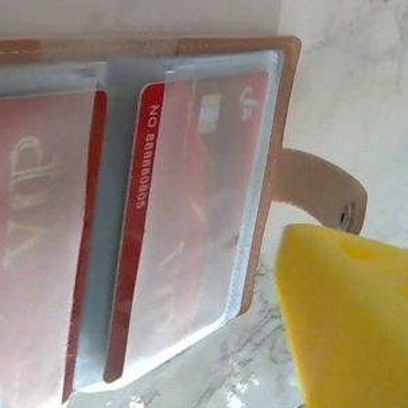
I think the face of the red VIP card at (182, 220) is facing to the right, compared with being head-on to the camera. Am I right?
yes
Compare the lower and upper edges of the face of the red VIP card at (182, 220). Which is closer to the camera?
the upper edge
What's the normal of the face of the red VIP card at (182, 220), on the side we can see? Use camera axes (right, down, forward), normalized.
x=0.76, y=0.38, z=-0.52
